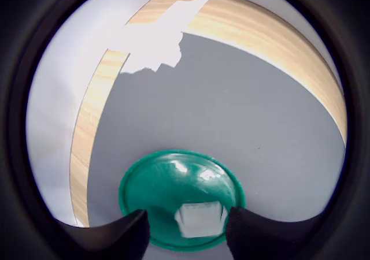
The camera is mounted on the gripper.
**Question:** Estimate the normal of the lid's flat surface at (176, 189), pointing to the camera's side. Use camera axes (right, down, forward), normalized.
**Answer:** (-0.13, -0.06, -0.99)

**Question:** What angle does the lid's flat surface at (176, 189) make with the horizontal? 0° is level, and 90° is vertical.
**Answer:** 0°

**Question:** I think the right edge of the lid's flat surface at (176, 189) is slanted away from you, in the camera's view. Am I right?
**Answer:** No

